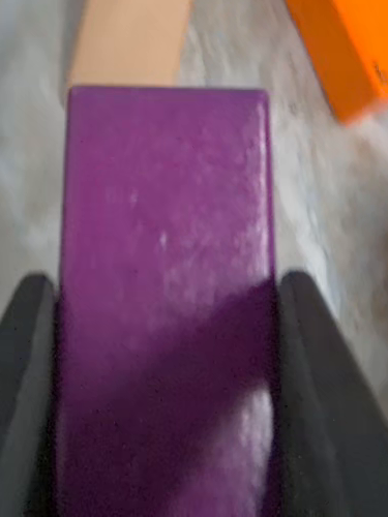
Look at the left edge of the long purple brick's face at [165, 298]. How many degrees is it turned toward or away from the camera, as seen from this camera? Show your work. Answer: Normal (right, down, forward): [0.10, 0.08, -0.99]
Result: 4 degrees toward
